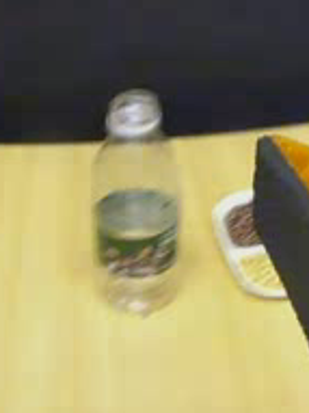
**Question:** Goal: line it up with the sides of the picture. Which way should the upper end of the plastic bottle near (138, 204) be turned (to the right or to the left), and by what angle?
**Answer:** Turn it 2 degrees right

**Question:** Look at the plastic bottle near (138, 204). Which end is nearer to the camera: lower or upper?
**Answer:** Upper

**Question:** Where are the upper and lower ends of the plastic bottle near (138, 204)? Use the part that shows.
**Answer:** (135, 91) and (141, 314)

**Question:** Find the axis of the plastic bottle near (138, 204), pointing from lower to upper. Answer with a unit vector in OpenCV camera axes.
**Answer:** (-0.02, -0.83, -0.56)

